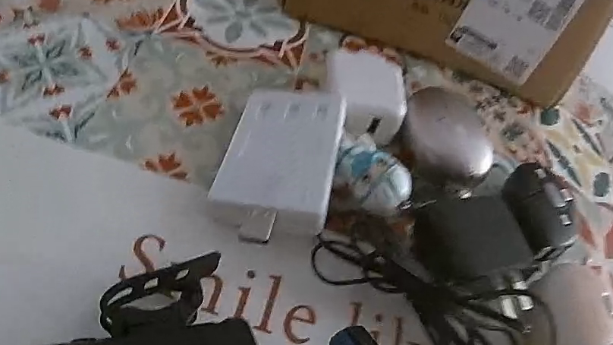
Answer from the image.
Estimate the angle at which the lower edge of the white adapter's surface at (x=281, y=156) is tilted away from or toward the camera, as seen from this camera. 45 deg toward the camera
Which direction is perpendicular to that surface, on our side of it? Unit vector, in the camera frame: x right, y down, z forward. x=-0.05, y=-0.69, z=-0.73
